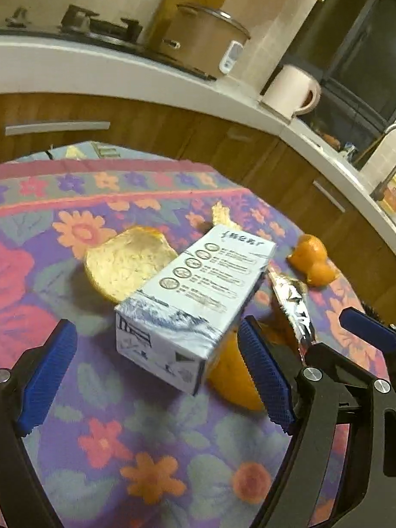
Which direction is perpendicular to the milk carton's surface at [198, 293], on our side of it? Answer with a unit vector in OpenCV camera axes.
x=0.13, y=-0.82, z=-0.56
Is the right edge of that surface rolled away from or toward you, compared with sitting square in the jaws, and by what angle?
2 degrees away from me
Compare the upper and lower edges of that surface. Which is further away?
the upper edge
